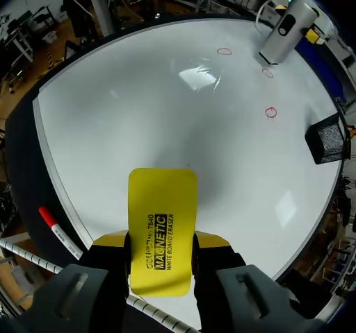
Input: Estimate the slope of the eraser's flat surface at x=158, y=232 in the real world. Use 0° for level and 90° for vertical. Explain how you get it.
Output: Normal (right, down, forward): [0.10, -0.15, -0.98]
Up: [0.11, -0.14, -0.98]
Result: 1 degree
